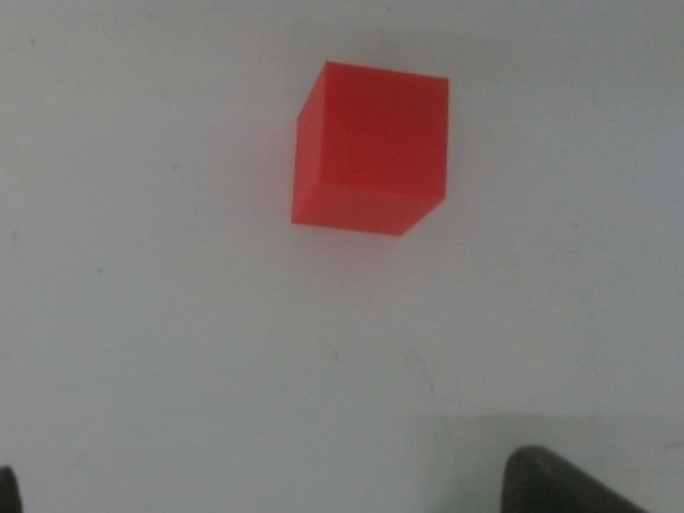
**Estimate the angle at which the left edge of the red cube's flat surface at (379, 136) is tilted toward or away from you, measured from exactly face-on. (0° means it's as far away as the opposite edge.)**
toward me by 19°

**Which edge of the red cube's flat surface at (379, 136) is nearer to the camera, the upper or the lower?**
the lower edge

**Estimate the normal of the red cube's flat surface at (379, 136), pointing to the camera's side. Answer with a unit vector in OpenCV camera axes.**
x=0.27, y=-0.17, z=-0.95

